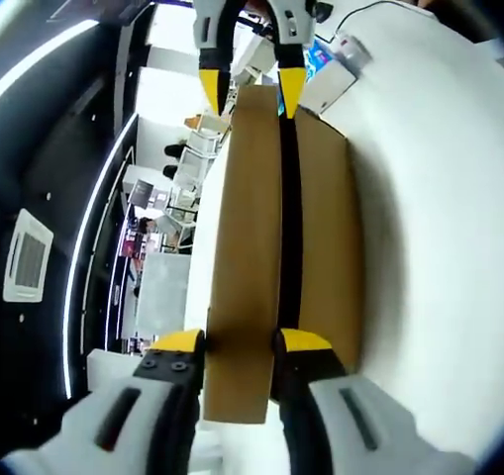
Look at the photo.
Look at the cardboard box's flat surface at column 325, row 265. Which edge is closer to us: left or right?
The left edge
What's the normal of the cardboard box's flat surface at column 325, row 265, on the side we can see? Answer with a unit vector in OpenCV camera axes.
x=0.47, y=-0.15, z=-0.87
